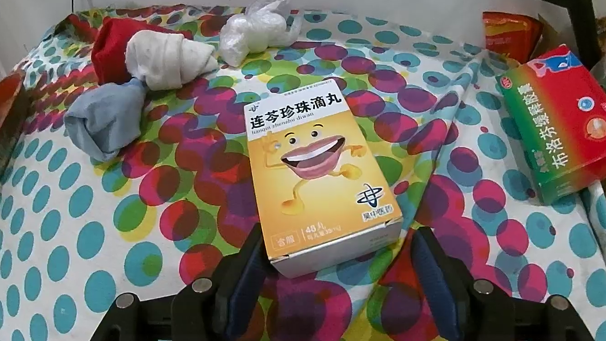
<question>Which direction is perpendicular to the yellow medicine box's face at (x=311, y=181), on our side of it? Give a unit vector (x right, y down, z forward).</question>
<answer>x=-0.18, y=-0.56, z=-0.81</answer>
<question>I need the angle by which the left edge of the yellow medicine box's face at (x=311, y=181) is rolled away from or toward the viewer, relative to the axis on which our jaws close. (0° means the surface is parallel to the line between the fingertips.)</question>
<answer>away by 4°</answer>
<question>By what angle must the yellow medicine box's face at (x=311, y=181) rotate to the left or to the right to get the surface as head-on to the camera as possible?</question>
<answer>turn it right by 11°</answer>
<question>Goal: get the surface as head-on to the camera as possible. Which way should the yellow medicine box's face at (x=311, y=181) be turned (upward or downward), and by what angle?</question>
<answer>turn it down by 32°</answer>
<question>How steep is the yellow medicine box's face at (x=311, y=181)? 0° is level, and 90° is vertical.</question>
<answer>8°</answer>
